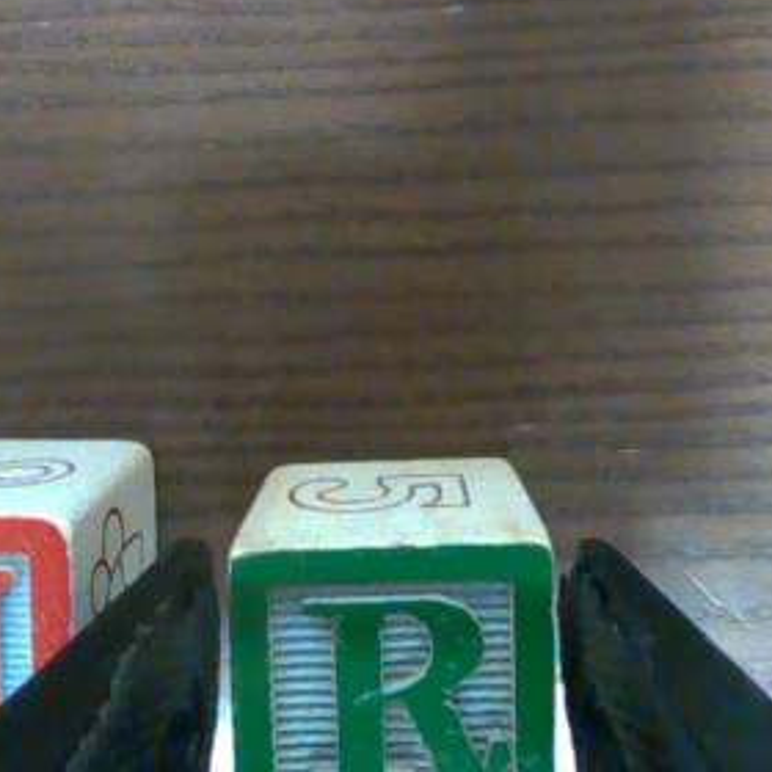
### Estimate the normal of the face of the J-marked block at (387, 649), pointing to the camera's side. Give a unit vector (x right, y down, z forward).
x=0.06, y=0.10, z=-0.99

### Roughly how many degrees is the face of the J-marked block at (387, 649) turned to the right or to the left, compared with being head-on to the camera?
4° right

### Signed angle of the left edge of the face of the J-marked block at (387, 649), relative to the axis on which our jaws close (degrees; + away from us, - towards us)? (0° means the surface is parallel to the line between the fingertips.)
-3

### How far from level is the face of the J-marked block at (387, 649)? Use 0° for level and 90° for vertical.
5°

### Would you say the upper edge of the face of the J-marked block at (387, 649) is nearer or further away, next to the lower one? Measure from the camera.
Nearer

